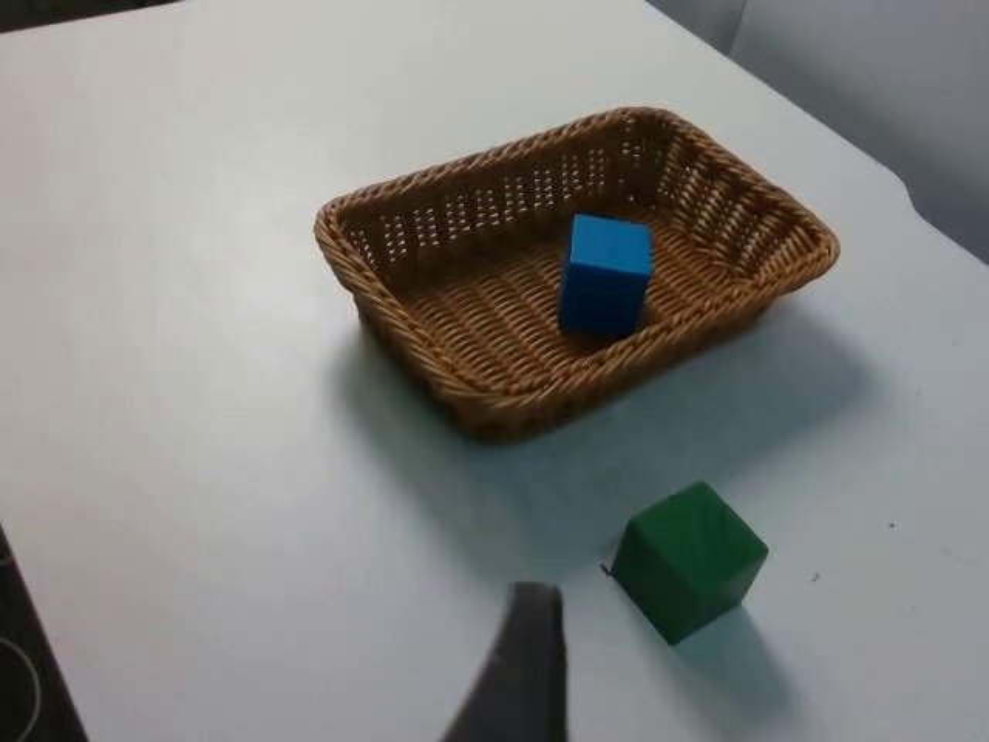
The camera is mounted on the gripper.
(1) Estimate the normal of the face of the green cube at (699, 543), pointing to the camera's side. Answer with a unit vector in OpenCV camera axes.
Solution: [0.11, -0.68, -0.73]
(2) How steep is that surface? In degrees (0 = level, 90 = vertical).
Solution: 1°
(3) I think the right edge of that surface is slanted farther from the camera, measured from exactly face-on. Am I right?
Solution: yes
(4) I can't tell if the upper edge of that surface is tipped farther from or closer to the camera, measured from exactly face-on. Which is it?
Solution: farther
